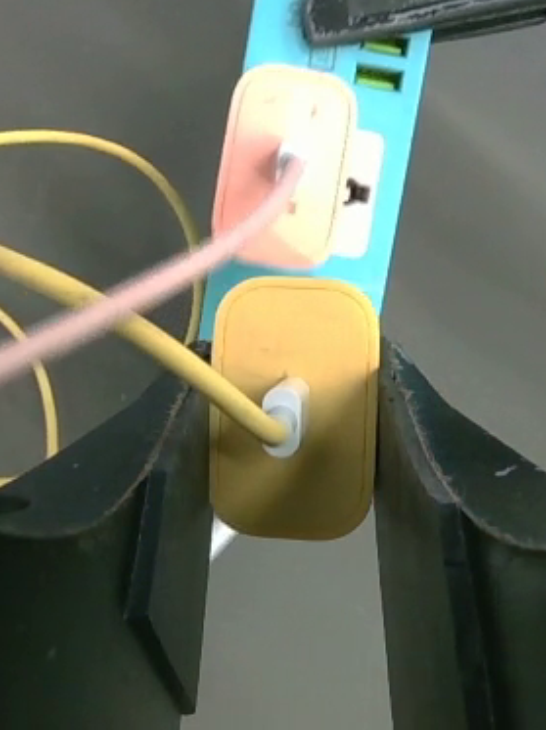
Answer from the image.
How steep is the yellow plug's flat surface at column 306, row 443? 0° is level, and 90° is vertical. 34°
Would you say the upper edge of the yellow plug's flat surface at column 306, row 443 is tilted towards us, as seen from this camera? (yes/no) yes
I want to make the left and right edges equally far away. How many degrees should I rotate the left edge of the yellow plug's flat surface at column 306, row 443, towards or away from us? turn it 1° towards us
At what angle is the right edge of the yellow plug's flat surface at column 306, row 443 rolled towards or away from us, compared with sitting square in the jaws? 1° towards us
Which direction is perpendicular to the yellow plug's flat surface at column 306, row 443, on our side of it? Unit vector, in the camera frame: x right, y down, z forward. [-0.05, 0.10, -0.99]
